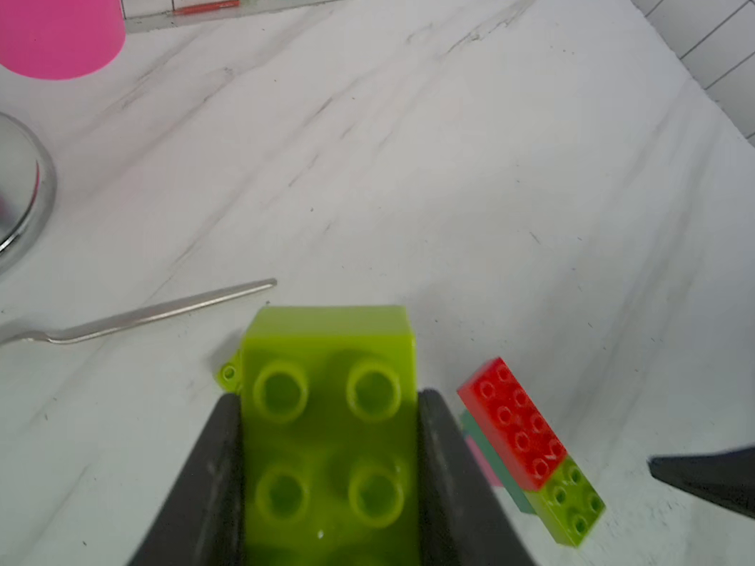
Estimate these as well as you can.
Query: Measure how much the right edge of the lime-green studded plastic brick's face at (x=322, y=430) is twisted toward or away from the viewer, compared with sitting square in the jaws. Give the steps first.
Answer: Normal (right, down, forward): [0.13, 0.12, -0.98]
Line between the fingertips: [0.99, -0.02, 0.10]
Result: 2° away from the viewer
